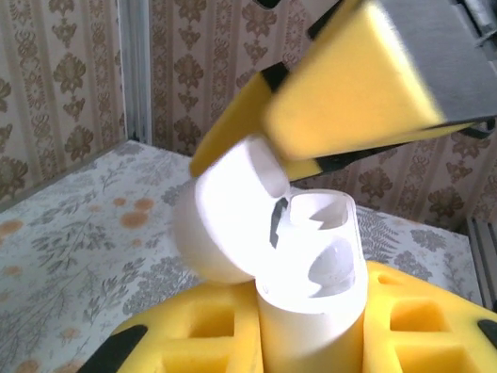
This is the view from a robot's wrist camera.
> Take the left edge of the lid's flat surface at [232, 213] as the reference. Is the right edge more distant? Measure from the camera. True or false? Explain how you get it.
Normal (right, down, forward): [0.78, -0.46, -0.43]
Result: true
